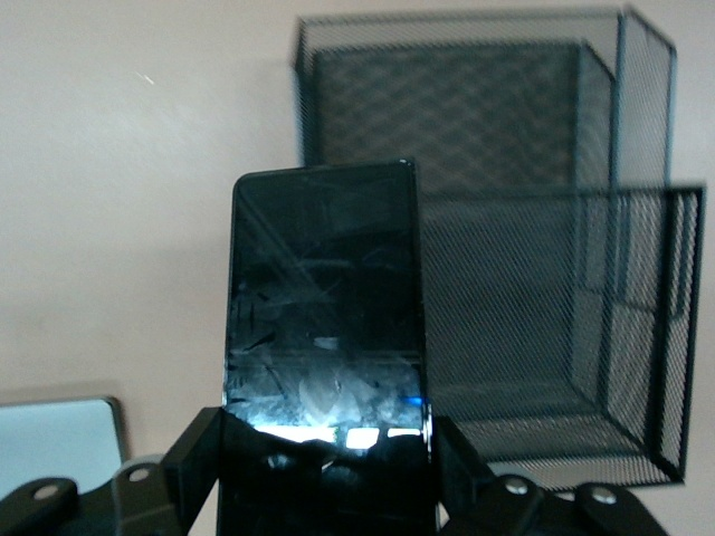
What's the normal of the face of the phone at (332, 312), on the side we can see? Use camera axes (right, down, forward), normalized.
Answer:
(-0.14, -0.22, -0.96)
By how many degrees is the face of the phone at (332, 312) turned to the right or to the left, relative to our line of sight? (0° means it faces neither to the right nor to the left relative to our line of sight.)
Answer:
12° to the left
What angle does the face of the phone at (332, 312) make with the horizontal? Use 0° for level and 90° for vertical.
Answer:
23°
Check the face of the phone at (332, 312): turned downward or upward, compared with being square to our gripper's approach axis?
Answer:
Upward
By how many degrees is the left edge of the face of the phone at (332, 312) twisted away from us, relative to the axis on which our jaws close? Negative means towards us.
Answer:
8
